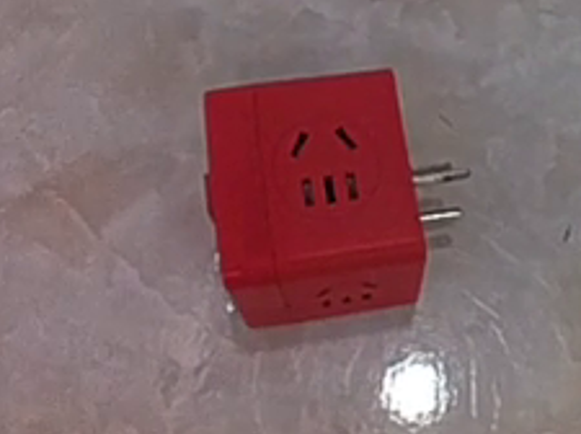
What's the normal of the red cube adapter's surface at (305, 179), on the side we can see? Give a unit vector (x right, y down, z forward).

[-0.08, -0.32, -0.94]

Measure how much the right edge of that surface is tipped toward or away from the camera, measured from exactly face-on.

Toward by 4 degrees.

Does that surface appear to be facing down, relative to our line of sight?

No.

